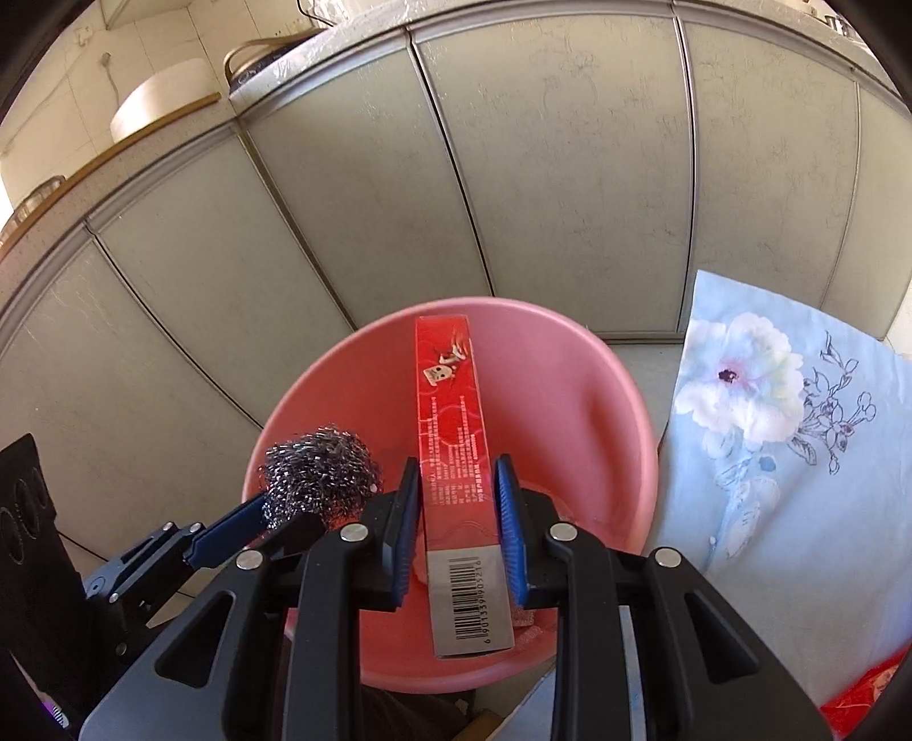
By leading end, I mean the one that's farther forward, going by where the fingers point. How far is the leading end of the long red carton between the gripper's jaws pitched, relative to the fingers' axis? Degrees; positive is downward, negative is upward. -34
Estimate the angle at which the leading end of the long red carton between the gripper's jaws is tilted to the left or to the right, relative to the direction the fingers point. 6 degrees left
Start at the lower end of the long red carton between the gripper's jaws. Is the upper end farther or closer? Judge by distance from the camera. farther
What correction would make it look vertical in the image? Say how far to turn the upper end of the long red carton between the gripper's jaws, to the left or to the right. turn it 5 degrees right
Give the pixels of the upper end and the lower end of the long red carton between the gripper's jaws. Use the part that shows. x=442, y=314 and x=473, y=654
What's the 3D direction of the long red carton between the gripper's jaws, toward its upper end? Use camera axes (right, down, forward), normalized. [-0.08, -0.74, 0.67]
